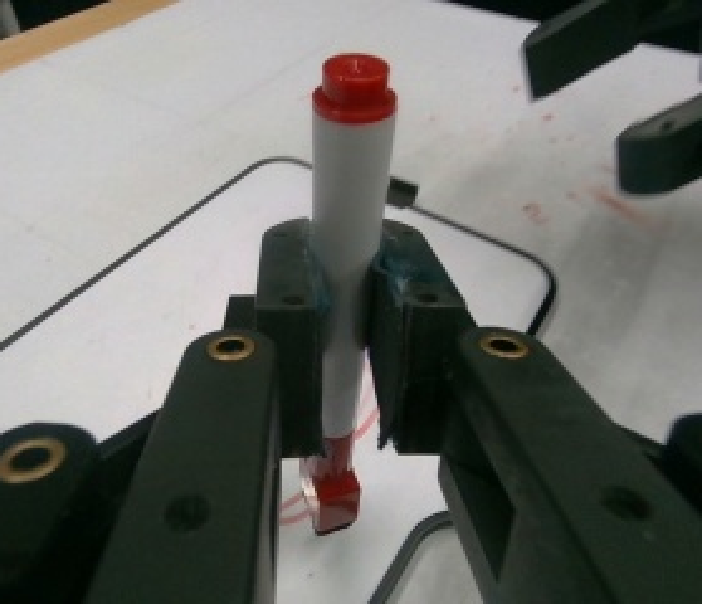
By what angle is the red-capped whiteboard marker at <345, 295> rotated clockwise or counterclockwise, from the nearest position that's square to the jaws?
1° clockwise
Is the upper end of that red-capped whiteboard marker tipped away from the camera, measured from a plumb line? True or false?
True
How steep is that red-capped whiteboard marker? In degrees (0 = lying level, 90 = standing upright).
73°
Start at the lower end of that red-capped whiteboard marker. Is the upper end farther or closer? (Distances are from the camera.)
Closer
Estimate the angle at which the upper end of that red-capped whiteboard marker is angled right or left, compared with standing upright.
3° left
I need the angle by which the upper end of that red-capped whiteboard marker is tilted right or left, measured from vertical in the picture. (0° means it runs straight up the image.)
3° right
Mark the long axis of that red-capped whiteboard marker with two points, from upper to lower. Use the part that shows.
<356, 54> and <333, 533>
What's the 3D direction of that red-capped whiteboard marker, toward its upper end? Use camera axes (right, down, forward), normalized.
x=0.05, y=-0.87, z=-0.49
